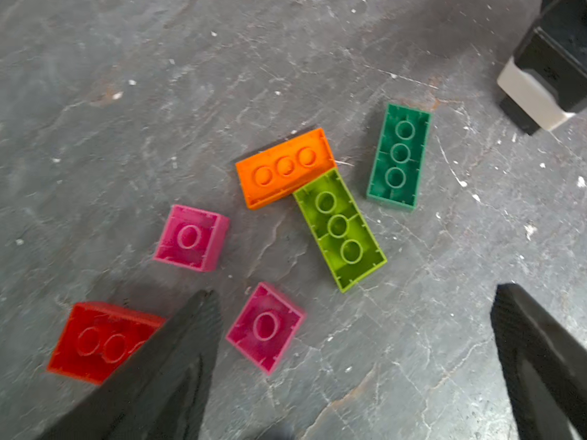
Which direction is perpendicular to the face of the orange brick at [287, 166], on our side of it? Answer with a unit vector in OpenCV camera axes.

[-0.12, -0.04, -0.99]

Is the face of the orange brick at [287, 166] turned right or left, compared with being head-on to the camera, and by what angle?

8° left

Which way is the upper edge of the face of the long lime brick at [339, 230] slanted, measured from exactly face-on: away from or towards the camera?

away

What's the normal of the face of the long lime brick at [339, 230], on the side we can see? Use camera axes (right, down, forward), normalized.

[-0.27, -0.19, -0.94]

